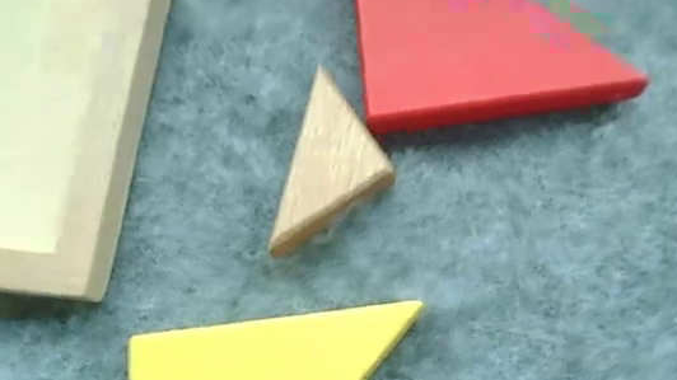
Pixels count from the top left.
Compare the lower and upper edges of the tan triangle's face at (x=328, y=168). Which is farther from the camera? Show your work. Normal (right, down, forward): [-0.20, -0.39, -0.90]
Result: Upper
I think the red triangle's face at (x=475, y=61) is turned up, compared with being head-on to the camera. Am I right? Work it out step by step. Normal (right, down, forward): [-0.17, -0.39, -0.91]
Result: Yes
